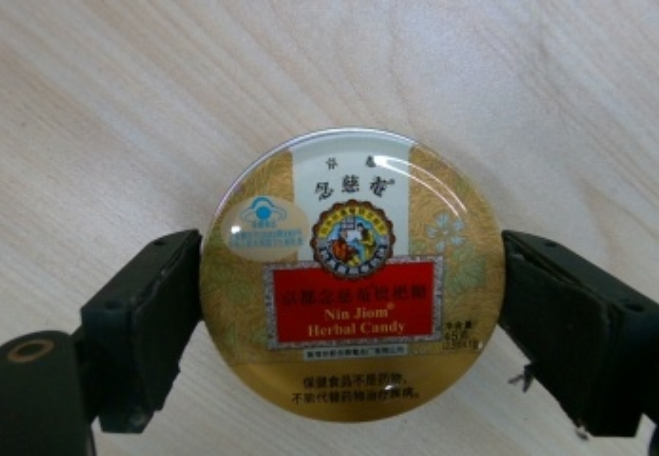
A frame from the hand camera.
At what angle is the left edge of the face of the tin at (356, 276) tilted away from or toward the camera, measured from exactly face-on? Toward the camera by 7 deg.
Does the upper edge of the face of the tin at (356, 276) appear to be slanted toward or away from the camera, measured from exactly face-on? Toward the camera.
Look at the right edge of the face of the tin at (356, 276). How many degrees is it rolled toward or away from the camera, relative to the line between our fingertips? Away from the camera by 1 deg.
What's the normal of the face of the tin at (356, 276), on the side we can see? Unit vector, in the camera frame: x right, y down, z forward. [0.06, 0.20, -0.98]
